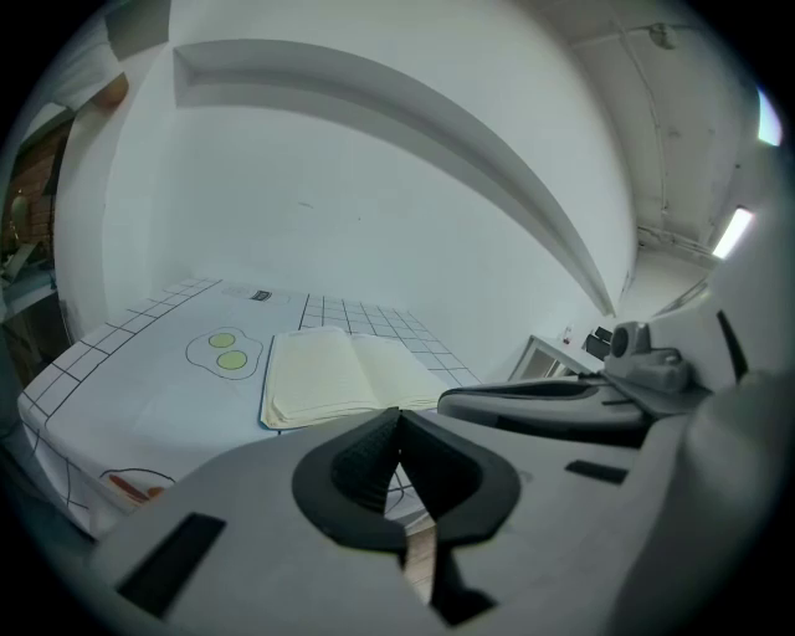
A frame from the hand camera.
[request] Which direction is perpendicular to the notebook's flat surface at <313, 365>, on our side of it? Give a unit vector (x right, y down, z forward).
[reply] (0.20, -0.91, -0.35)
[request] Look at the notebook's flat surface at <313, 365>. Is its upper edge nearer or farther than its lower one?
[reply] Farther
